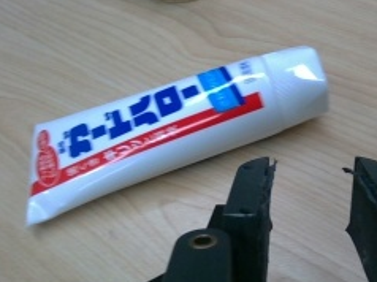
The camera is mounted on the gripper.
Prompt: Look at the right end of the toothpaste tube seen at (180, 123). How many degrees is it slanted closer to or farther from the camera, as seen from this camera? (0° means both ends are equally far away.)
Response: 18° closer to the camera

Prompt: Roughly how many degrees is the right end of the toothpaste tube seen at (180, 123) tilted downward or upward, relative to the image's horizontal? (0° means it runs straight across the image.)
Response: 19° upward

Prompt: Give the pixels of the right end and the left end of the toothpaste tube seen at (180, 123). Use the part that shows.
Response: (323, 74) and (6, 184)

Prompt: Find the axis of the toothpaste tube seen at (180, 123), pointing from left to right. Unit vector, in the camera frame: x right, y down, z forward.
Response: (0.91, -0.33, -0.26)

